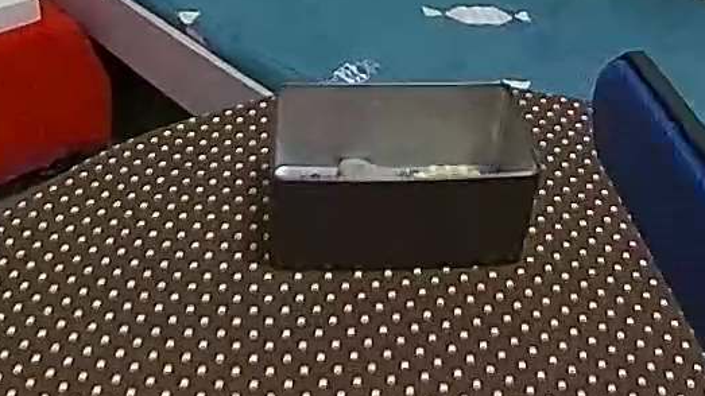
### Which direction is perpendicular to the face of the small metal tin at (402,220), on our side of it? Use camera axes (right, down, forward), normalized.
x=0.05, y=0.64, z=-0.76

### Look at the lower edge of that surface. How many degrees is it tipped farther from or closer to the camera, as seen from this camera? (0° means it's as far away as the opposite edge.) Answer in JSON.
{"direction": "farther", "degrees": 42}

